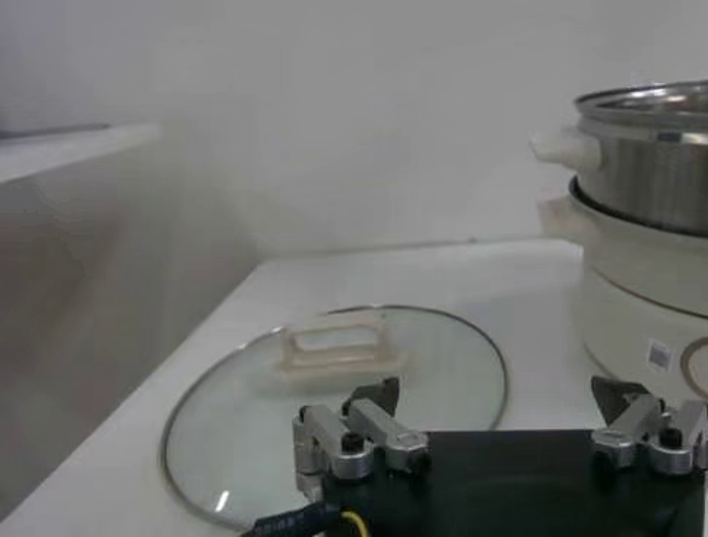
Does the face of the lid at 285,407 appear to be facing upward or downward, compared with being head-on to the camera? Up
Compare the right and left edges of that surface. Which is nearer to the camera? Right
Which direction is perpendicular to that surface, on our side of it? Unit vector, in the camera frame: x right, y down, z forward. [-0.16, -0.91, -0.39]
